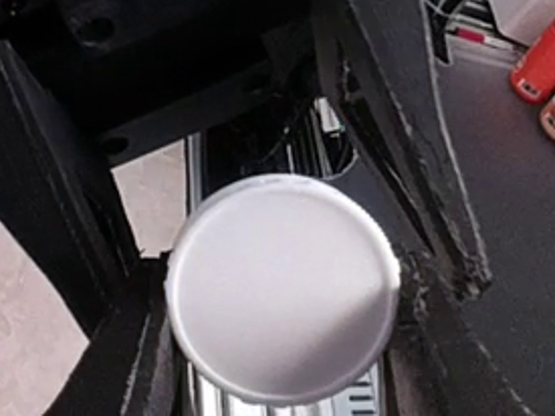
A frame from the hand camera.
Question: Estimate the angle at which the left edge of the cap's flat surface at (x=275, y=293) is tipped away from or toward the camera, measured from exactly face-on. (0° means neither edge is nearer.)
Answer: 2 degrees toward.

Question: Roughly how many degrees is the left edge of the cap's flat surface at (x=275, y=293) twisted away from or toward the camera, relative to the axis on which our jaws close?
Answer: 2 degrees toward.

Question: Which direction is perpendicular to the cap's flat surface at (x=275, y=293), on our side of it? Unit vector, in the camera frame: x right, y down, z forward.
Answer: [0.04, -0.02, -1.00]

